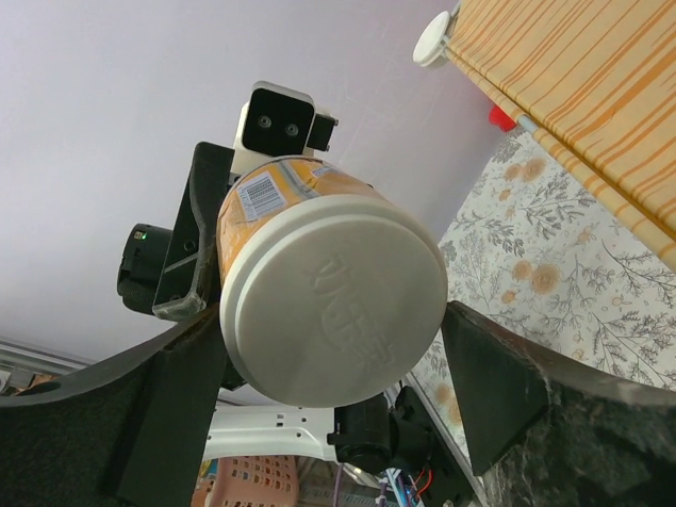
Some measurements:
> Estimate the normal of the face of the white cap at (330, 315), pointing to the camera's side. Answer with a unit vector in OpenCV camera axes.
x=0.25, y=0.40, z=-0.88
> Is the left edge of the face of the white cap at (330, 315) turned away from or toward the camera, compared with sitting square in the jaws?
toward the camera
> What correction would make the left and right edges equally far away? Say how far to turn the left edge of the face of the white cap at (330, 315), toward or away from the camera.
turn it away from the camera by 16 degrees
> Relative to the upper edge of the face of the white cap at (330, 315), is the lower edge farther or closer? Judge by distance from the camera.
farther
